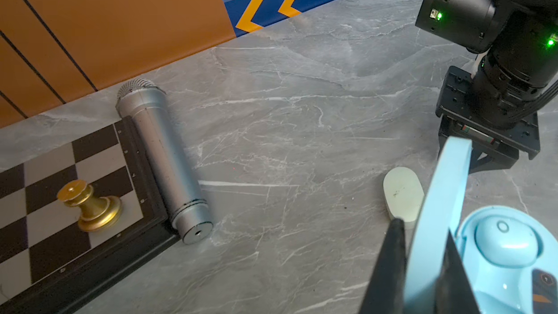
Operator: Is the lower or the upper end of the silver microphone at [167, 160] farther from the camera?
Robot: the upper end
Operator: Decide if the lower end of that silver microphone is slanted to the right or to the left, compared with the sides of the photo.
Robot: to the right
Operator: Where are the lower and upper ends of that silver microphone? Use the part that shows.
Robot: [200, 240] and [134, 78]
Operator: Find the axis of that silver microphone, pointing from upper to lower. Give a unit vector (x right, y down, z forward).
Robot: x=0.47, y=0.68, z=-0.56
